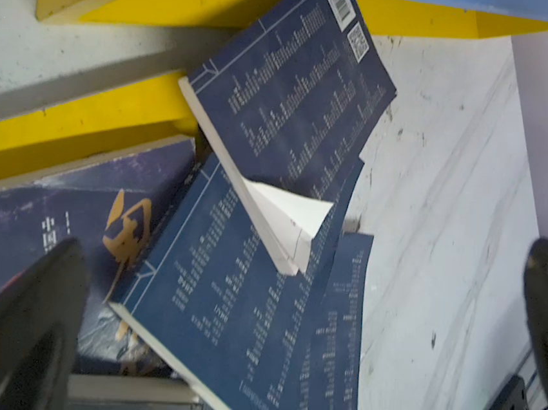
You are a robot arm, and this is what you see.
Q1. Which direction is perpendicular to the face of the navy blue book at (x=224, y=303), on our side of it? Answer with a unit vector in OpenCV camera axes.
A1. (0.78, -0.03, -0.63)

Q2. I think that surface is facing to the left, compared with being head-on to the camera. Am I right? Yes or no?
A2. no

